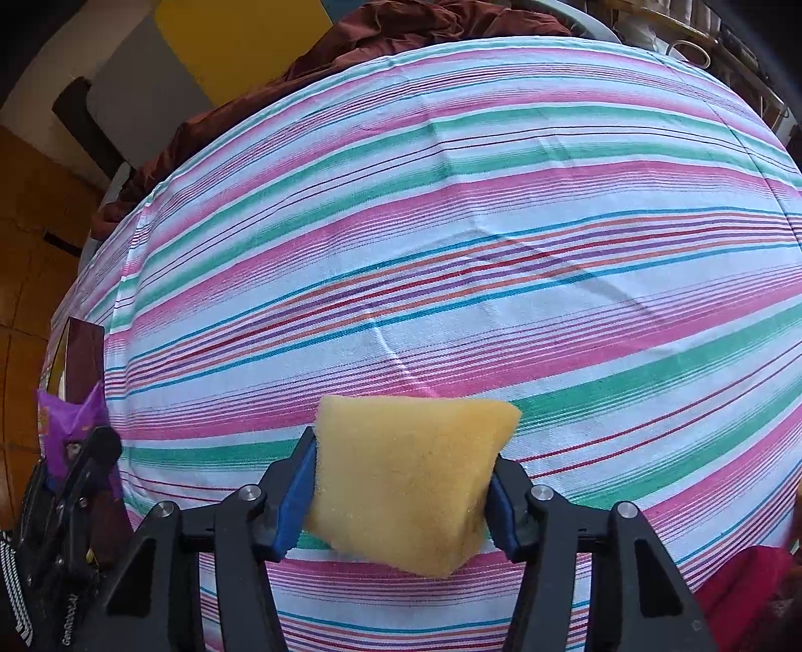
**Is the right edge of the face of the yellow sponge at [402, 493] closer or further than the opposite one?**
Closer.

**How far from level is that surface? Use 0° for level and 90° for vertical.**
8°.

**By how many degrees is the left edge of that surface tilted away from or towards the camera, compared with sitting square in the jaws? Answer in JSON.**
{"direction": "away", "degrees": 21}

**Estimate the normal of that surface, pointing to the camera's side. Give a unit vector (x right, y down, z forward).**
x=-0.35, y=-0.38, z=-0.86

